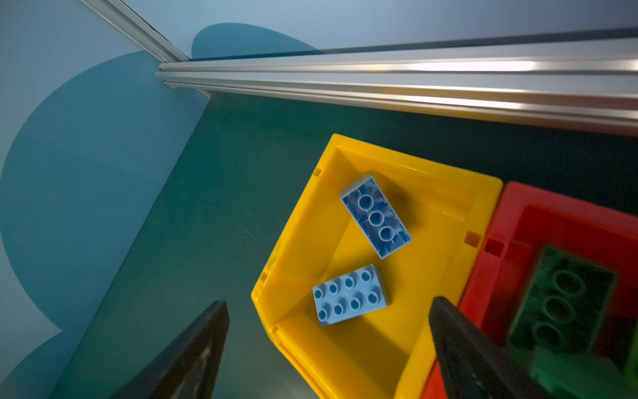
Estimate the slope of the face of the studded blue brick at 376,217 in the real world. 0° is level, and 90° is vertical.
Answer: 23°
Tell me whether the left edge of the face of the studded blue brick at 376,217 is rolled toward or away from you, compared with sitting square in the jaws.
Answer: away
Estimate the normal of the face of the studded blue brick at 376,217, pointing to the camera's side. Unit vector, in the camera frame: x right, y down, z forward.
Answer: [-0.25, -0.01, -0.97]
